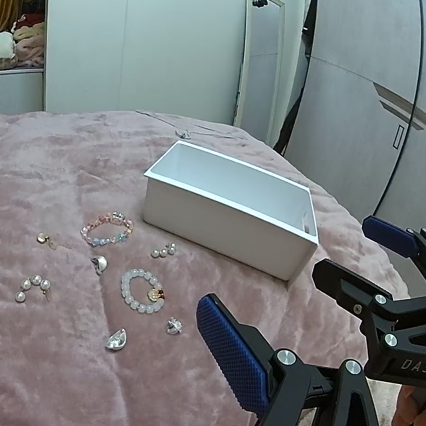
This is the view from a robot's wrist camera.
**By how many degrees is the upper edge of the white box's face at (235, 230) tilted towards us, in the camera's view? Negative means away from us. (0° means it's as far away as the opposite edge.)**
39

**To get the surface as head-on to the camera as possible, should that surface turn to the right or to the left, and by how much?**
Turn it to the right by 14°

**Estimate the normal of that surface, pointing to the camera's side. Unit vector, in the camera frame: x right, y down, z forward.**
x=-0.25, y=0.57, z=-0.78

